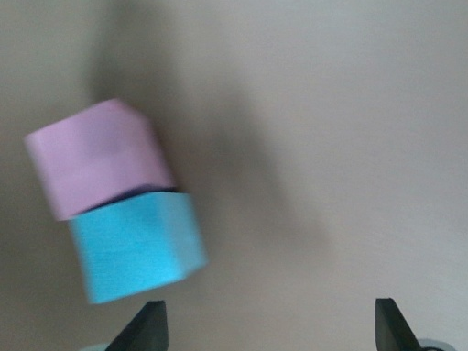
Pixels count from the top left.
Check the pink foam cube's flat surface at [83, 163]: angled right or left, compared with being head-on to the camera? left
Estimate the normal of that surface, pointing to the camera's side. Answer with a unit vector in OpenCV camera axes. x=-0.22, y=-0.05, z=-0.97
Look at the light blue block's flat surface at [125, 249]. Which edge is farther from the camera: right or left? left
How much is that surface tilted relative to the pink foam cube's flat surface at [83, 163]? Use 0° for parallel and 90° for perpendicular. 1°
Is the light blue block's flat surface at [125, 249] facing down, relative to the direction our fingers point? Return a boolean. false
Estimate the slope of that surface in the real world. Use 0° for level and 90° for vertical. 2°
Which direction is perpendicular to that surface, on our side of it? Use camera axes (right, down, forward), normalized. x=-0.24, y=-0.05, z=-0.97
